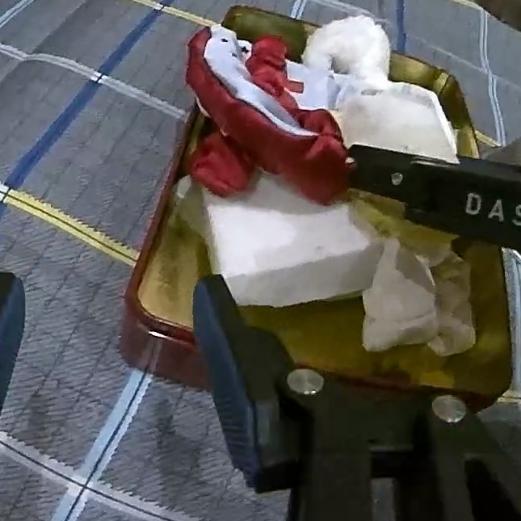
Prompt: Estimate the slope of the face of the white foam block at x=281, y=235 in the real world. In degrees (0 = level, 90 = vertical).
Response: 19 degrees

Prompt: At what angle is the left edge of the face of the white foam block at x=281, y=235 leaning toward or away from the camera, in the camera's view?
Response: 3 degrees toward the camera

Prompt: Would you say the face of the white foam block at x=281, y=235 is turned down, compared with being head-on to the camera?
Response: no

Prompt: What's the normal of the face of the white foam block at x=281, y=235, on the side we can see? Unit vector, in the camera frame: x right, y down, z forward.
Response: (0.02, -0.32, -0.95)

